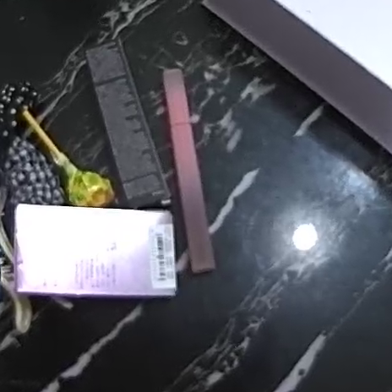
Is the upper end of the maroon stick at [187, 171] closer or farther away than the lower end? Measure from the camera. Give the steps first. Ends: upper [171, 68]; lower [203, 273]
Axis, lower to upper (right, down, forward): [-0.15, -0.96, 0.25]
Result: Farther away
